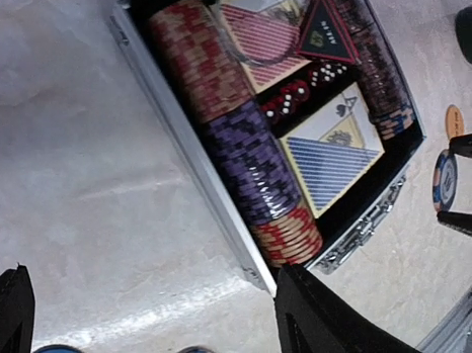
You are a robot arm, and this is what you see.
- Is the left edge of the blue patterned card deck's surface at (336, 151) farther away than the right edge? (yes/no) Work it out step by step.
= Normal (right, down, forward): (0.48, 0.04, -0.88)
Result: no
